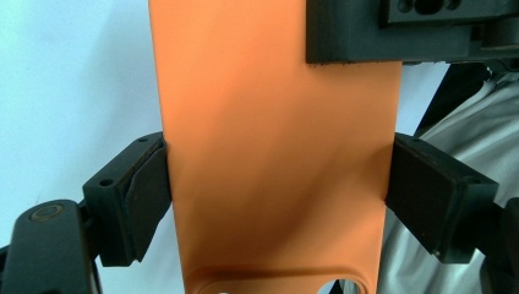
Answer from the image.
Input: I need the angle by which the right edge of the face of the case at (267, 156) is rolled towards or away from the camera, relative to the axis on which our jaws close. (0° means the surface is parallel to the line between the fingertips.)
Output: 1° away
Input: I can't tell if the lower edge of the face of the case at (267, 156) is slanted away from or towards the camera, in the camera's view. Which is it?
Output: Away
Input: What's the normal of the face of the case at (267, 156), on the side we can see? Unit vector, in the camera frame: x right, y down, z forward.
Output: (0.01, 0.26, -0.97)
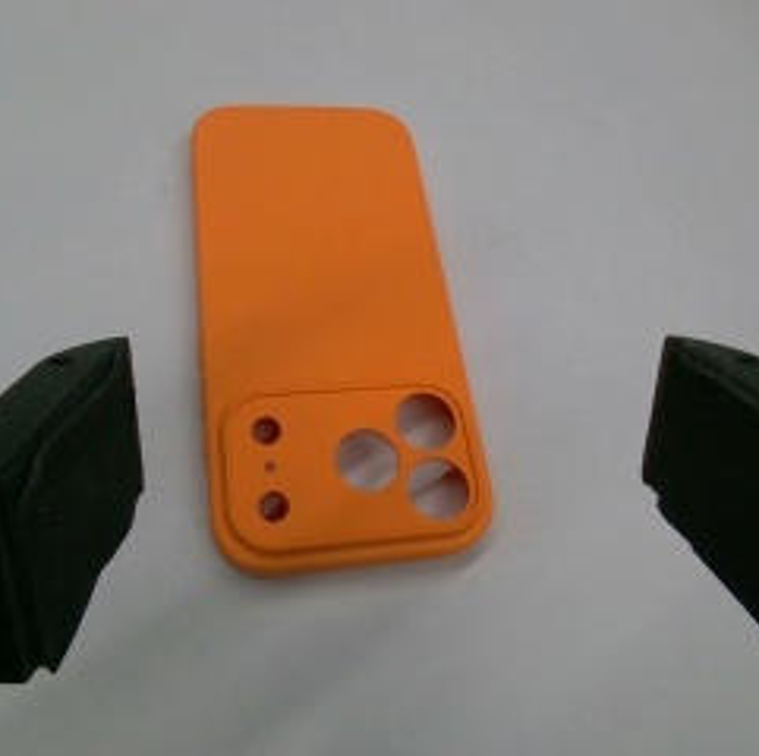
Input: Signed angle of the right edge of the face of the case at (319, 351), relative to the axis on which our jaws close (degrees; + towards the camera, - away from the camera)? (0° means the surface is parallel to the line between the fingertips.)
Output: -9
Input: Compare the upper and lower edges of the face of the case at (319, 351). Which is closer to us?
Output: Lower
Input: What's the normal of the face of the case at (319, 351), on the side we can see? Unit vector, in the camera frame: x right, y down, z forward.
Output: (0.20, -0.43, -0.88)
